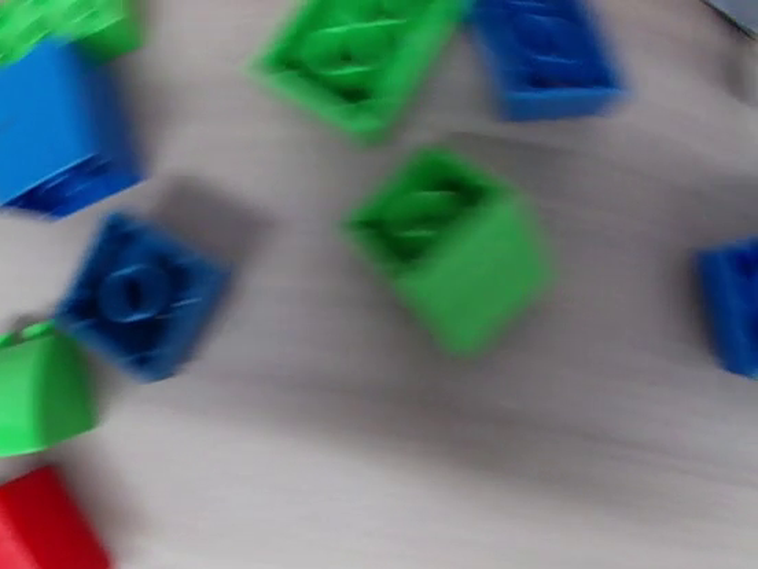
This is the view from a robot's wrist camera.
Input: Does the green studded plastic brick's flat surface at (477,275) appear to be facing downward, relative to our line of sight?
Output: yes
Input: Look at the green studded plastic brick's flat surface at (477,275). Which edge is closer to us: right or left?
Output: the left edge
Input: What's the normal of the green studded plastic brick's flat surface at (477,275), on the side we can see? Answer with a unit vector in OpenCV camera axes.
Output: x=0.41, y=0.47, z=-0.78
